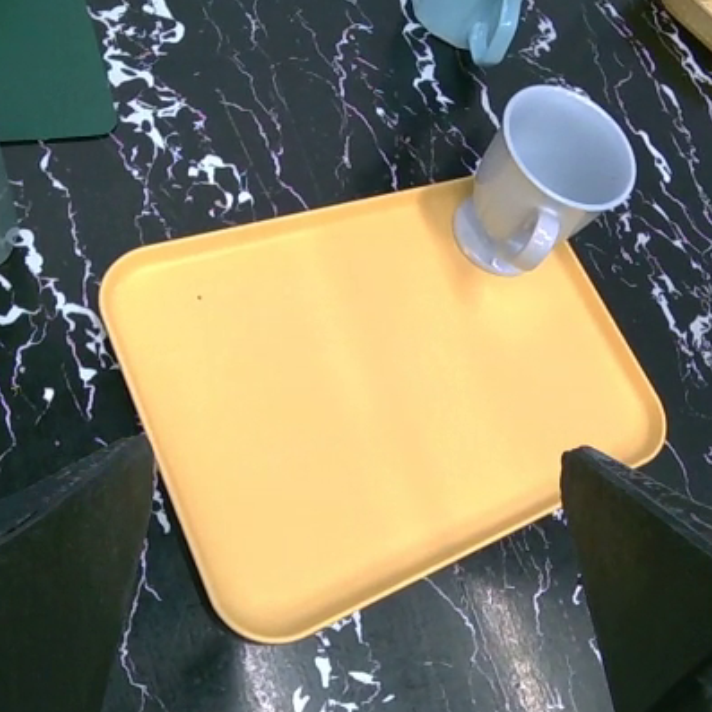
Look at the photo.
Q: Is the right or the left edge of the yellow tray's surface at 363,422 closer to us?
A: The left edge.
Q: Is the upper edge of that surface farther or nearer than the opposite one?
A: Farther.
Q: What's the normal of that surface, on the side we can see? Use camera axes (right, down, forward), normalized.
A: [0.30, -0.40, -0.87]
